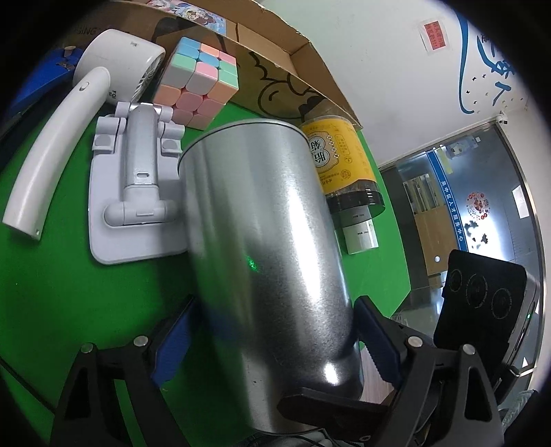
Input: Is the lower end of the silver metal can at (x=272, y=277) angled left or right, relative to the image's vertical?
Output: right
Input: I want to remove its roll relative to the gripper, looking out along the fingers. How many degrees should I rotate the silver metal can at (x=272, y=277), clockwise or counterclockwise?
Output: turn it 14° clockwise
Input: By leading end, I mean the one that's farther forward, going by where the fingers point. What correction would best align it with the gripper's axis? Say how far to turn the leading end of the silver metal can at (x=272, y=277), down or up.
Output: turn it 68° down
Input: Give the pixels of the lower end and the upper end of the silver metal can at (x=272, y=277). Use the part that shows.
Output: (x=310, y=429) and (x=238, y=121)
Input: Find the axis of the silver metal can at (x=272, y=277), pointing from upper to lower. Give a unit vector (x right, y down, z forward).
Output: [0.22, 0.96, -0.18]
